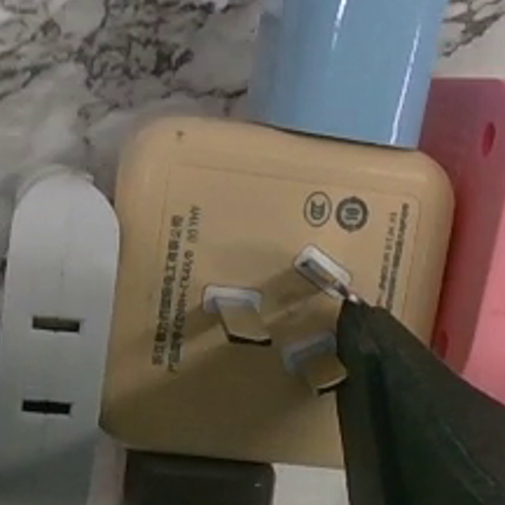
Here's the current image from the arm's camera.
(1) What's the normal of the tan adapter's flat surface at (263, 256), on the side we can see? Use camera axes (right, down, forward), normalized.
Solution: (0.16, 0.15, -0.97)
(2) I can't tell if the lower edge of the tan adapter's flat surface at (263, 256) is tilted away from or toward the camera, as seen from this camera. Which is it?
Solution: Away
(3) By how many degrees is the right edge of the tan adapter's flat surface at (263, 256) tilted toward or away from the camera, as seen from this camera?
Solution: 10 degrees away
